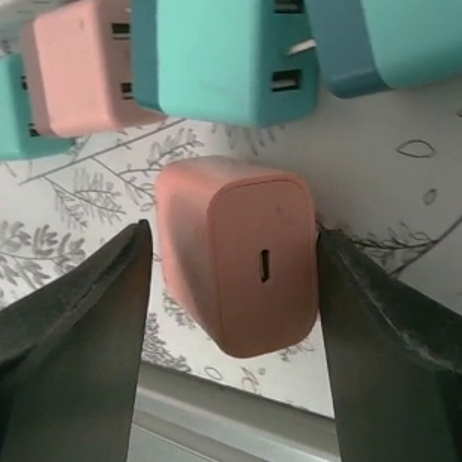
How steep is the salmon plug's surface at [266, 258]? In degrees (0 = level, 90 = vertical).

64 degrees

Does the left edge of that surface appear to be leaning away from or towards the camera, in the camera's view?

towards

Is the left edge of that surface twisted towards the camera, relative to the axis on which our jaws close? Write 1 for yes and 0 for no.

1

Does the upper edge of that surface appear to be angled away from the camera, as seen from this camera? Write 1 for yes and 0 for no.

0

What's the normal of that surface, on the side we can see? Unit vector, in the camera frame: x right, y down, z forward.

[0.33, 0.18, -0.93]

